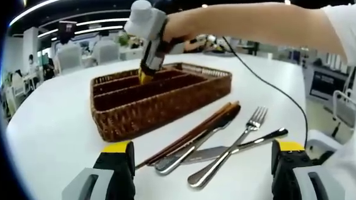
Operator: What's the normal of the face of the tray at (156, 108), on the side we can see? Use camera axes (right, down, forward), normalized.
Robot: x=0.59, y=0.25, z=-0.77
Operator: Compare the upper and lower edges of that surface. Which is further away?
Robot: Lower.
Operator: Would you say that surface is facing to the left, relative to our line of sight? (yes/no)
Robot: No.
